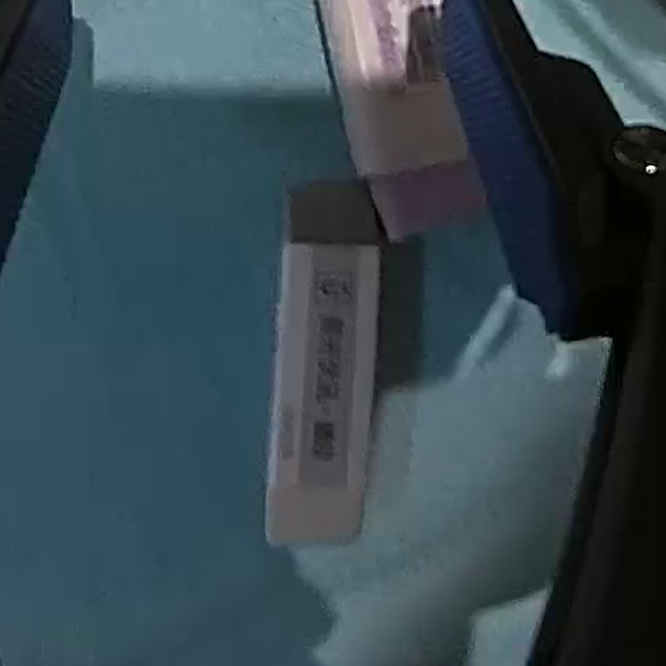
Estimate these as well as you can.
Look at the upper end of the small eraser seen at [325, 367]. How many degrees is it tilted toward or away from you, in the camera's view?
5° toward me
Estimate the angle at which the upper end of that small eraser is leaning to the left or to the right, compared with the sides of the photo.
3° to the right
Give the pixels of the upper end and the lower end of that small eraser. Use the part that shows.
[335, 184] and [313, 546]
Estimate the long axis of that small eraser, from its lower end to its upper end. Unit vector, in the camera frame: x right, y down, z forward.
x=0.04, y=-1.00, z=-0.05
